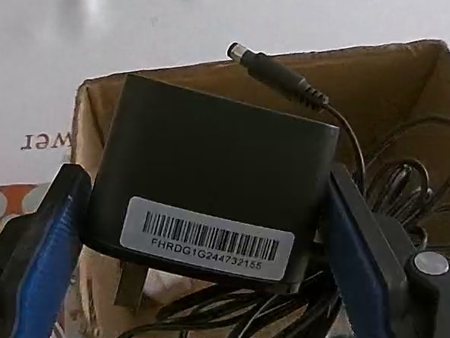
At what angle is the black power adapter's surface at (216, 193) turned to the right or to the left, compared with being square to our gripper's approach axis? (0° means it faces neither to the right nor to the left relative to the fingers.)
right by 3°
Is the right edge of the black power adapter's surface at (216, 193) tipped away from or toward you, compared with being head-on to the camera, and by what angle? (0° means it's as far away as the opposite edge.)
away by 6°
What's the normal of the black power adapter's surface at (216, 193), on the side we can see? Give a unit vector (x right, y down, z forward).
[0.11, -0.04, -0.99]
